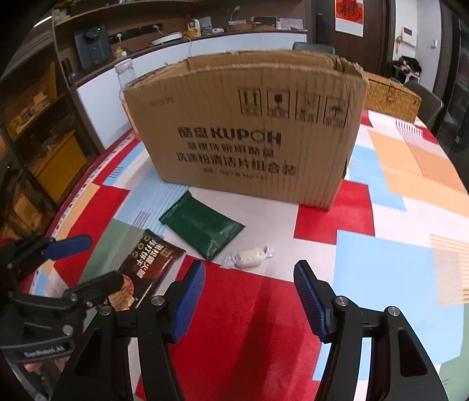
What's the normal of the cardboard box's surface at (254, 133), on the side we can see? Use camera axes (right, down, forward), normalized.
[-0.33, 0.77, -0.55]

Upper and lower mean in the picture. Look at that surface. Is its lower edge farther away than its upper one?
Yes

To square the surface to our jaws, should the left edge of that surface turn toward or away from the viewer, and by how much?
Turn it 17° toward the viewer

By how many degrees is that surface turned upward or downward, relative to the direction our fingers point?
42° down

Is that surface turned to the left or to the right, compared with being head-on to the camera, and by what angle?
19° left

